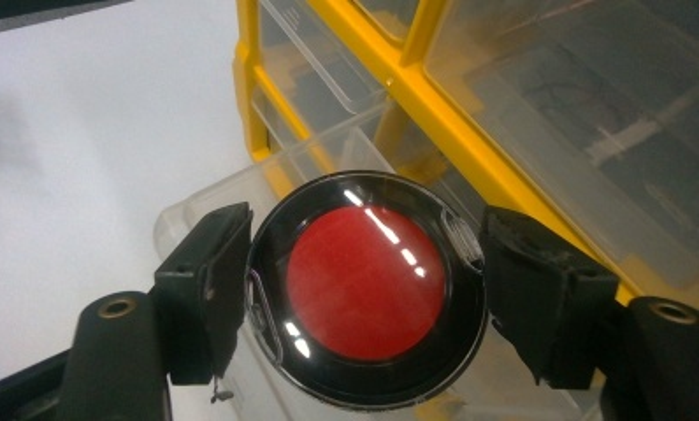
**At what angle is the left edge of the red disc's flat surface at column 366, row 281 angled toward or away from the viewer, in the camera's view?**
5 degrees toward.

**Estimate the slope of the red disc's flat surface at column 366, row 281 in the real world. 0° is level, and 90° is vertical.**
7 degrees.

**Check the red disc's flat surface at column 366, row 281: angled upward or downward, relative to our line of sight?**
Up.

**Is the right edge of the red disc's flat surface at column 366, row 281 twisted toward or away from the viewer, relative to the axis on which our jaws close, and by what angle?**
1 degree toward.

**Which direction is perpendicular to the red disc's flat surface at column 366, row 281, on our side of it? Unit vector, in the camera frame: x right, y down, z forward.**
[0.05, -0.45, -0.89]

